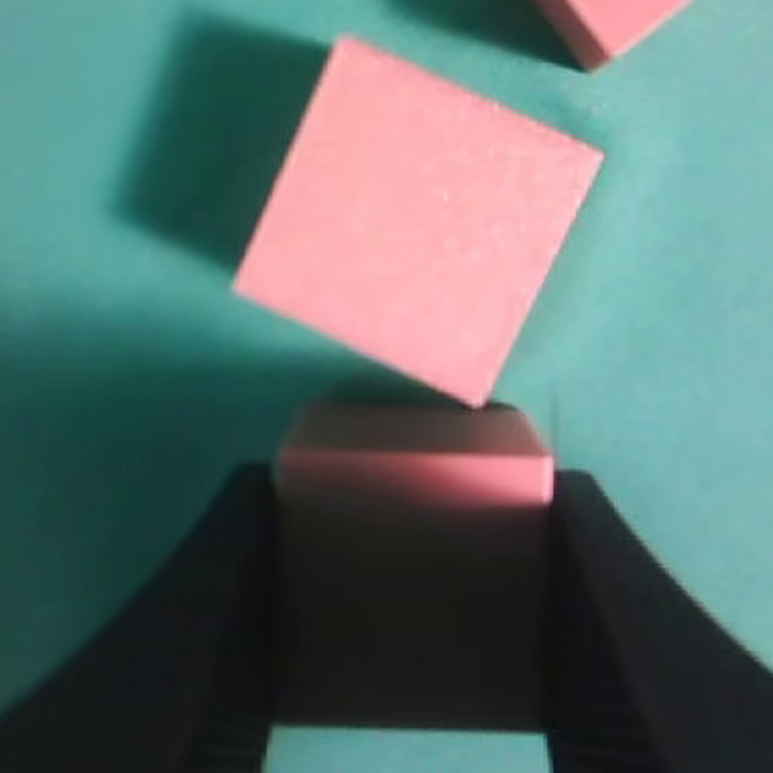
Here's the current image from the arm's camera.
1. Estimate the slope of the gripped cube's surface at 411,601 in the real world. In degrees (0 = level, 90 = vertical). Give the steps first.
Normal (right, down, forward): [-0.07, 0.15, -0.99]
Up: [-0.11, 0.23, -0.97]
Result: 6 degrees
